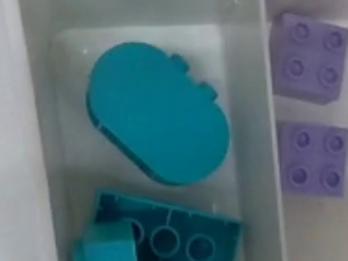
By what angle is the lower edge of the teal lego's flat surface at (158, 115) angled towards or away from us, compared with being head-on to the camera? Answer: Towards us by 5°
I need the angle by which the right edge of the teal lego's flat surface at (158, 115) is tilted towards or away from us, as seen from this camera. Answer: Away from us by 7°
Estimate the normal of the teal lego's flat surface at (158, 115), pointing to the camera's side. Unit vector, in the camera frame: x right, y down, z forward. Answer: (0.14, -0.07, -0.99)
